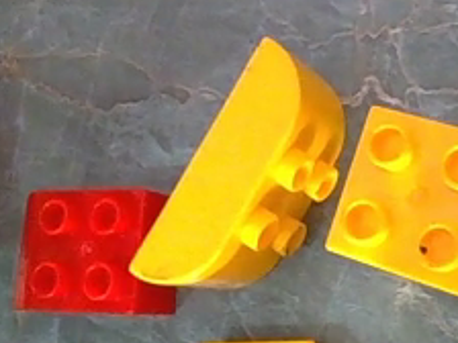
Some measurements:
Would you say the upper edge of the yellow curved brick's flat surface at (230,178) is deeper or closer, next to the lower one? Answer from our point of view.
deeper
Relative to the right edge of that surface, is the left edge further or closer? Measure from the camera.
further
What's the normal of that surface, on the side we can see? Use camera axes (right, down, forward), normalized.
x=-0.46, y=-0.17, z=-0.87
